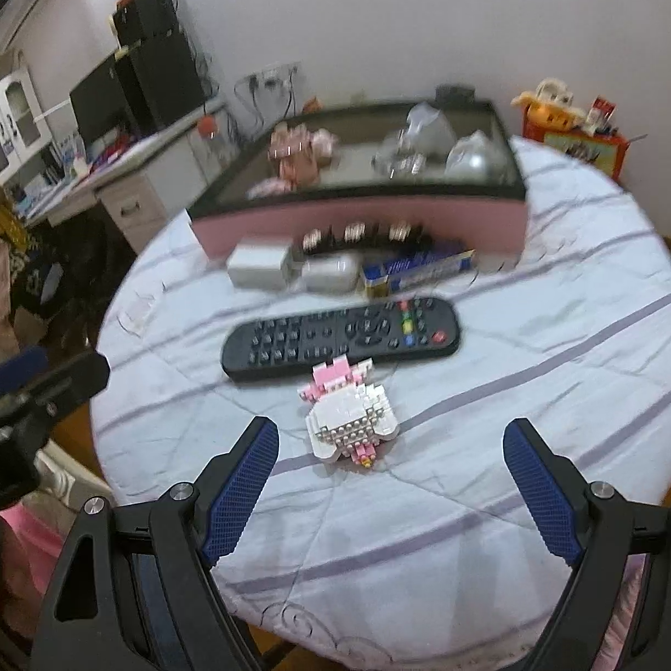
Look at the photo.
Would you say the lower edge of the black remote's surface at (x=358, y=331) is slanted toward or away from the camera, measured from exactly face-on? Toward
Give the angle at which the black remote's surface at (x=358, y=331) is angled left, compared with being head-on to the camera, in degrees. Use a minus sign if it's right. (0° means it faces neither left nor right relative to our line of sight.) 12
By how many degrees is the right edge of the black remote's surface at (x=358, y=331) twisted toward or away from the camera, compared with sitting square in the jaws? 5° toward
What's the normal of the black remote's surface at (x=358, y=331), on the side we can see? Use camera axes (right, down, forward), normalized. [-0.21, -0.62, -0.76]
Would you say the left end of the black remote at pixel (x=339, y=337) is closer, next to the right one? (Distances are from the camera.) No
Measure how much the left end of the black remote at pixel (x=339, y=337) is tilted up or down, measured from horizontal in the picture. 9° down
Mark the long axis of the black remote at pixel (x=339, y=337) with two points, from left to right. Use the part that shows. (x=219, y=356) and (x=460, y=319)
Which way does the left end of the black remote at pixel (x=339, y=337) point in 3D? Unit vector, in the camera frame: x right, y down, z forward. [-0.98, 0.15, 0.16]
